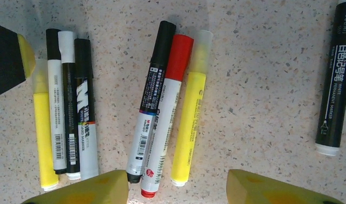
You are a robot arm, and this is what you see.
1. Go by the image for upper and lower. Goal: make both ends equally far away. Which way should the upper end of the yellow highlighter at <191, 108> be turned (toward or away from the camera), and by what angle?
turn it away from the camera by 2 degrees
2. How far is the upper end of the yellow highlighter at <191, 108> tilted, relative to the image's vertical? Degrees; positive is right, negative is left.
10
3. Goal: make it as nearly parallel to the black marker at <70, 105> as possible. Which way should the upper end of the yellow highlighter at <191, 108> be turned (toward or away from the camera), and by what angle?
turn it away from the camera by 1 degree
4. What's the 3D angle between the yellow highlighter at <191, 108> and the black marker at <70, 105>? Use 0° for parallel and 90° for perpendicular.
13 degrees
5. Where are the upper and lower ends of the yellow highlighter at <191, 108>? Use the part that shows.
<204, 30> and <178, 186>
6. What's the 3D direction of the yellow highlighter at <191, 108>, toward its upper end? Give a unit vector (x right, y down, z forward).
[0.16, -0.99, -0.02]
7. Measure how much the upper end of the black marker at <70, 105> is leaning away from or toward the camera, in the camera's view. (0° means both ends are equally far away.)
away by 1 degree
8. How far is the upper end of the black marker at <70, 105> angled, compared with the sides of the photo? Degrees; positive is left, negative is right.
3
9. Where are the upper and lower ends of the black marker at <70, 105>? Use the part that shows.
<67, 31> and <74, 179>
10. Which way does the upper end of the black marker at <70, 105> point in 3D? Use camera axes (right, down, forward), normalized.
[-0.06, -1.00, 0.01]
